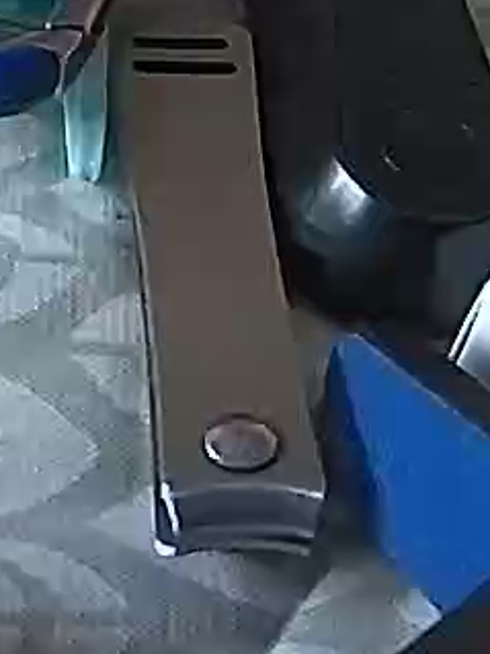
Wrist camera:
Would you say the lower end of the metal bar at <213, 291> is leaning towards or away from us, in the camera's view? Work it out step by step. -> Ends: lower <247, 559>; upper <173, 24>
Axis, upper to lower (right, down, forward): x=0.12, y=0.73, z=-0.67
Result: towards us
